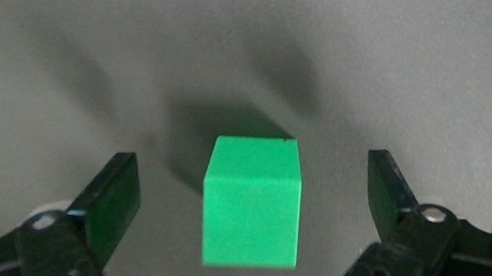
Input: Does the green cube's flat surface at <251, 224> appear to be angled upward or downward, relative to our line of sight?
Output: Downward.
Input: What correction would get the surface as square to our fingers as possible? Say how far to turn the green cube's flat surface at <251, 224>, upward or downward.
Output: Turn it upward by 1 deg.
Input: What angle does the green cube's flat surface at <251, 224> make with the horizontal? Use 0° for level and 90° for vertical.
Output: 4 deg.
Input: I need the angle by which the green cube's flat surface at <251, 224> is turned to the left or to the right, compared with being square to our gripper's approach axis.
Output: To the right by 1 deg.
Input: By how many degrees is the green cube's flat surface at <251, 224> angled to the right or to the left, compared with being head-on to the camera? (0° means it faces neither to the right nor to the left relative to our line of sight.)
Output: To the left by 3 deg.
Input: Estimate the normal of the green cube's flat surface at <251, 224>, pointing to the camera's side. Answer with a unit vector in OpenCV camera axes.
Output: (-0.06, 0.36, -0.93)
